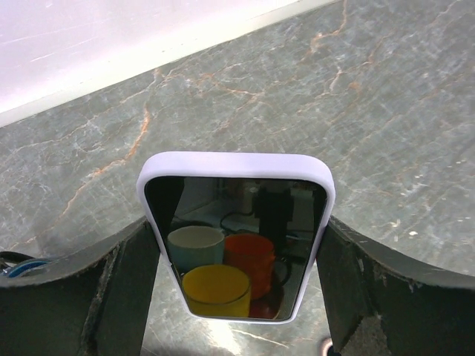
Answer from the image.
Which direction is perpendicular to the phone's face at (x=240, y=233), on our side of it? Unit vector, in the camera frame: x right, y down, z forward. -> x=-0.06, y=0.70, z=-0.71
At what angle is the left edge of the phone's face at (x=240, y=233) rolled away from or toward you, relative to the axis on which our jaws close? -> 3° away from me.
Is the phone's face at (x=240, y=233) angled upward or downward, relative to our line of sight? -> Downward.
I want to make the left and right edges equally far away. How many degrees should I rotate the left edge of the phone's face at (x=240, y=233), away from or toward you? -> Turn it 5° toward me.
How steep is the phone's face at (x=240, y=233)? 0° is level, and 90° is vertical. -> 57°.
